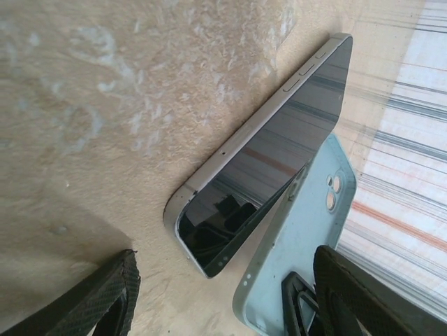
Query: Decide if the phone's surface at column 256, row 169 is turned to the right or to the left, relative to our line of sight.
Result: Right
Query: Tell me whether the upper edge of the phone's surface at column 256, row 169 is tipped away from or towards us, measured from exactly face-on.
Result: Towards
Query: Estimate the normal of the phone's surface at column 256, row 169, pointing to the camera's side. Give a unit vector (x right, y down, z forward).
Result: x=0.74, y=0.41, z=-0.53
